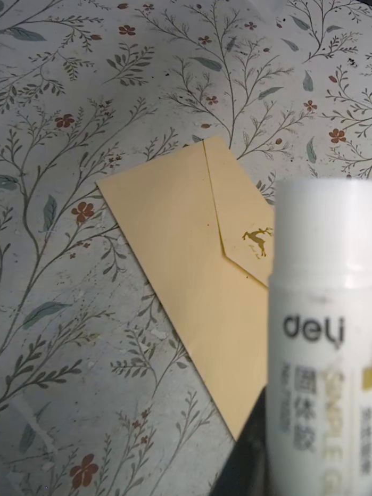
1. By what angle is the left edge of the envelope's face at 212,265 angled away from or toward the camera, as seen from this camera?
1 degree away
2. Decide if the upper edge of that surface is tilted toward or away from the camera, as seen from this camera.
away
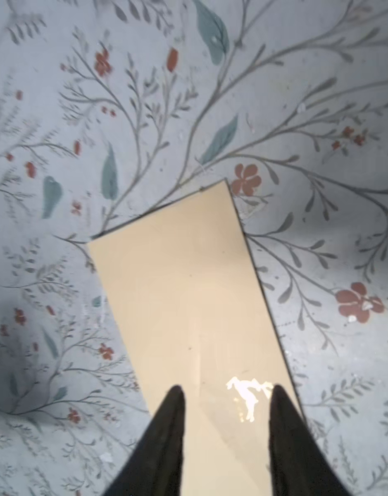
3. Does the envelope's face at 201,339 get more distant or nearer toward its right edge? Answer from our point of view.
nearer
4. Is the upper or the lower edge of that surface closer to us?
upper
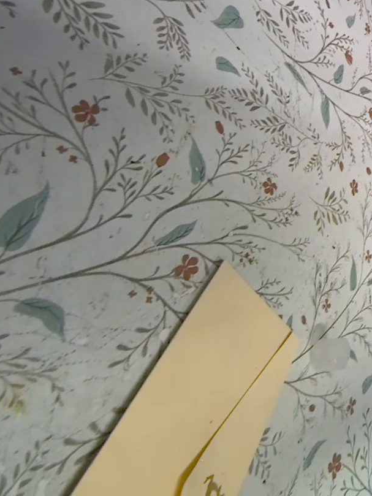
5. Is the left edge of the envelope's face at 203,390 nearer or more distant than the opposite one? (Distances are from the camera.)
nearer
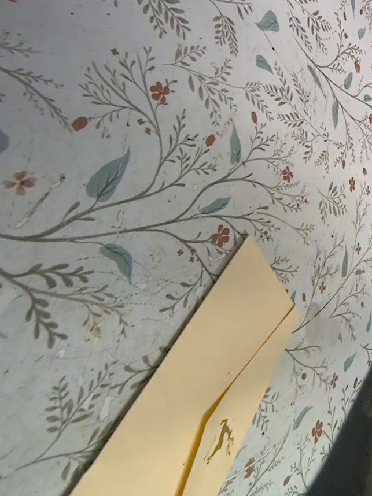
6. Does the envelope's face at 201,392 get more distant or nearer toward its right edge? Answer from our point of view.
more distant
